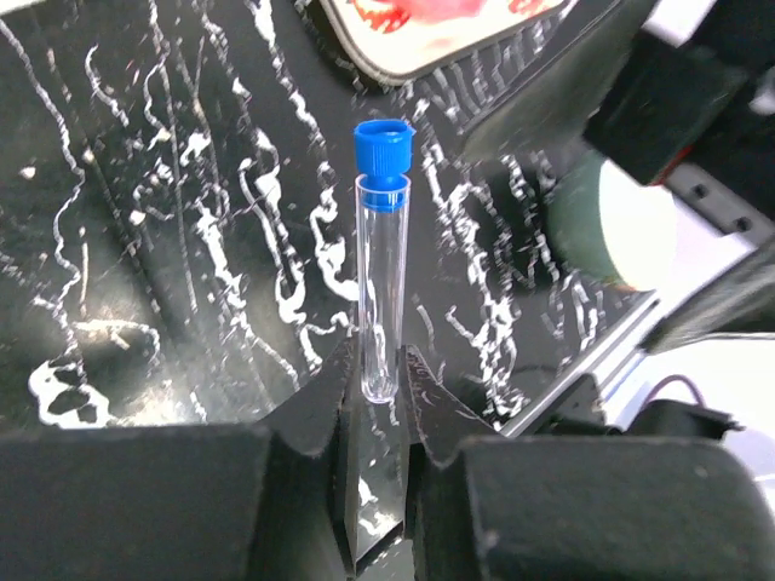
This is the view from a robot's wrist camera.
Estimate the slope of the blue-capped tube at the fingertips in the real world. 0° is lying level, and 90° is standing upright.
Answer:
33°
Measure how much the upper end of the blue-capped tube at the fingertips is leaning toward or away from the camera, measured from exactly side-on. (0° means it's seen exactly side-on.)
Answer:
Toward by 38°
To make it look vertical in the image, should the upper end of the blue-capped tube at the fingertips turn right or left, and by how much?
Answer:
Turn it left by 1°
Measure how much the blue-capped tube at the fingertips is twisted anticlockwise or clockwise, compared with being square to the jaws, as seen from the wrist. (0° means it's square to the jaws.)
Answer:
Clockwise by 1°
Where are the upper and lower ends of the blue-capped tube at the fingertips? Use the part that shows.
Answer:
384,120 and 379,403
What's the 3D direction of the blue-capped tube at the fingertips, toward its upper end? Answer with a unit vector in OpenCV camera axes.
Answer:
x=0.02, y=-0.79, z=-0.61
